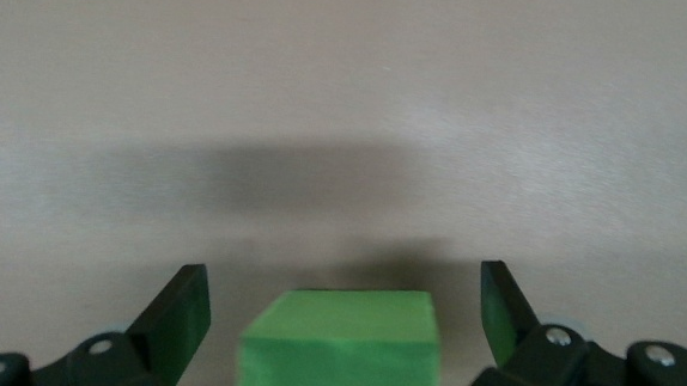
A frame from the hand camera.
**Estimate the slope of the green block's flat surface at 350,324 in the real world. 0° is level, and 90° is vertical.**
89 degrees

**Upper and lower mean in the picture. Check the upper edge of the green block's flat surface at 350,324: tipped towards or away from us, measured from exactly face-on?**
away

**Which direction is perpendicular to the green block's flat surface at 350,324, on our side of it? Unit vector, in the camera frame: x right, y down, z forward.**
[0.00, -1.00, -0.02]

